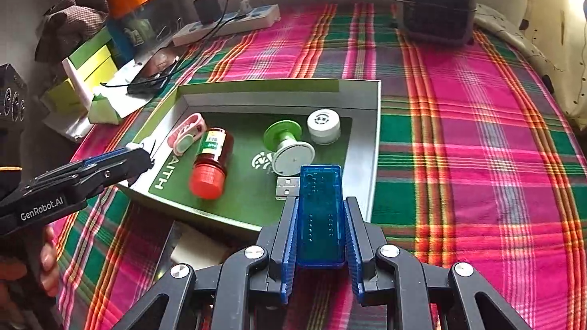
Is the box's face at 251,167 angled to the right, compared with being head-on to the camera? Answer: Nope
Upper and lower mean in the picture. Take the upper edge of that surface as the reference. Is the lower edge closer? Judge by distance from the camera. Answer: Yep
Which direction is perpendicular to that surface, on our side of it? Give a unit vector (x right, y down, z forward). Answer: (-0.21, -0.58, -0.79)
